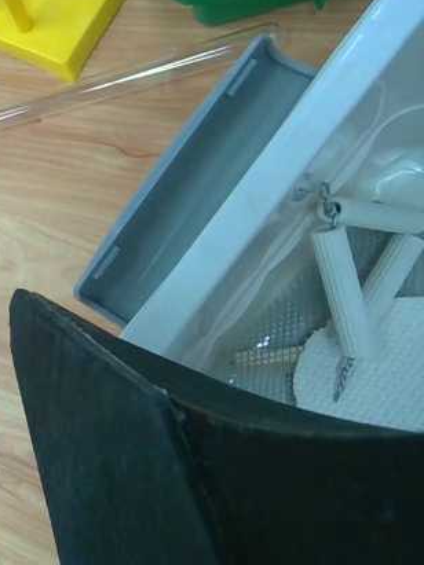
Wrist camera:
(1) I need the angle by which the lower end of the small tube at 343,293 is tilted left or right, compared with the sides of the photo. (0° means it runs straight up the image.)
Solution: 15° right
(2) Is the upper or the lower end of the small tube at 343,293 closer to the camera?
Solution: the upper end
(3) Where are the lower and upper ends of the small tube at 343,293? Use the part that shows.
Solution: 361,359 and 326,229
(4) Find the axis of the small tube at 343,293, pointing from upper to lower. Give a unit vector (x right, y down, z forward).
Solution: (0.21, 0.85, 0.49)
